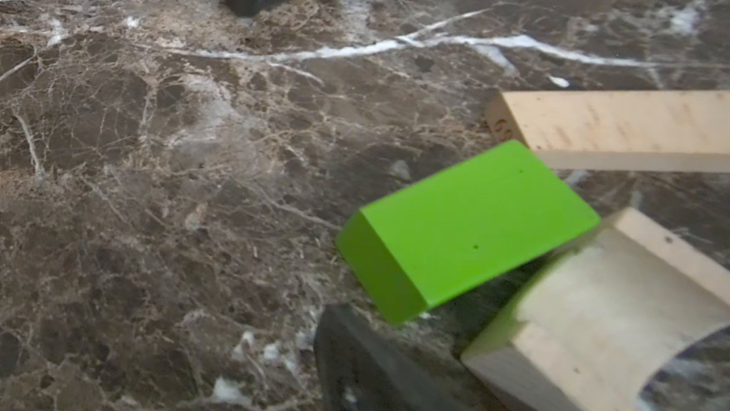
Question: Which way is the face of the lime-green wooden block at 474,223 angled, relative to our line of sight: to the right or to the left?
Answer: Right.

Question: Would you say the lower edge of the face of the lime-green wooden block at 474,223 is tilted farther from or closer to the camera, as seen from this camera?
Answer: Closer.

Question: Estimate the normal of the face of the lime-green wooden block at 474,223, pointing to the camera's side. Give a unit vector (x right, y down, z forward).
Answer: (0.28, -0.43, -0.86)

